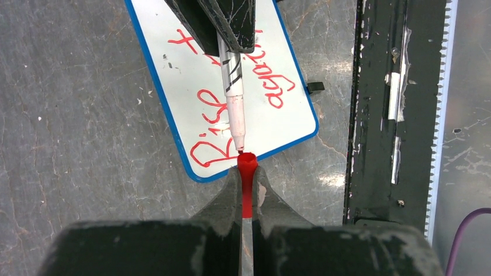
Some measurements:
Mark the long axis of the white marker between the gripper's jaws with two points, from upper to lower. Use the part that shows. column 226, row 32 and column 240, row 151
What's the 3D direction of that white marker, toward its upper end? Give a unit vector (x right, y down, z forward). [-0.10, -0.94, -0.32]
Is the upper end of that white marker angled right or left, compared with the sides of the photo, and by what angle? Left by 7 deg.
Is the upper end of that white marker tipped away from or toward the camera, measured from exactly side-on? Toward the camera.
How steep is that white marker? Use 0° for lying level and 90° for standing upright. 16 deg.
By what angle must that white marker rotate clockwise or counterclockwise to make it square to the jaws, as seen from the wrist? Turn it clockwise by 6 deg.
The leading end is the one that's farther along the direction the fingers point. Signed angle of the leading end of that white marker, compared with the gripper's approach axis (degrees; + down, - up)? -59
